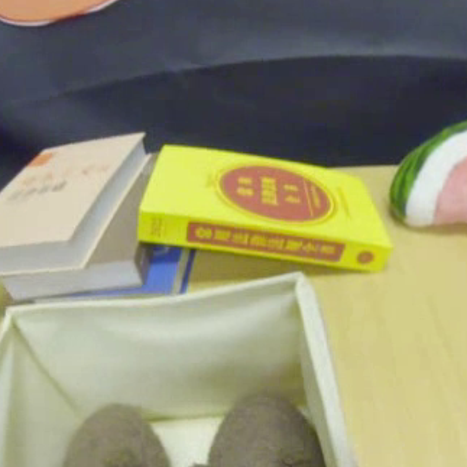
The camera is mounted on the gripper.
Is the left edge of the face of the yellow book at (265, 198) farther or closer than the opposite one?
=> closer
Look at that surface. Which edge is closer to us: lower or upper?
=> the lower edge
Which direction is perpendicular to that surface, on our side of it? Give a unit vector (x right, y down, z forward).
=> x=0.17, y=-0.79, z=-0.59
